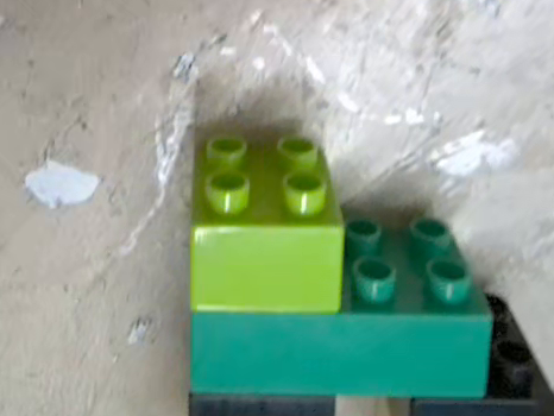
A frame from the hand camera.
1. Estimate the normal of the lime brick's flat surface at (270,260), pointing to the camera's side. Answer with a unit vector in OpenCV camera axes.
x=0.05, y=0.48, z=-0.87
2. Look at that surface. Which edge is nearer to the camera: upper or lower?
the upper edge
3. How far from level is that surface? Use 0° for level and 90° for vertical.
1 degree
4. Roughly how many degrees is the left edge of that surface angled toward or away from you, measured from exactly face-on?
toward me by 3 degrees
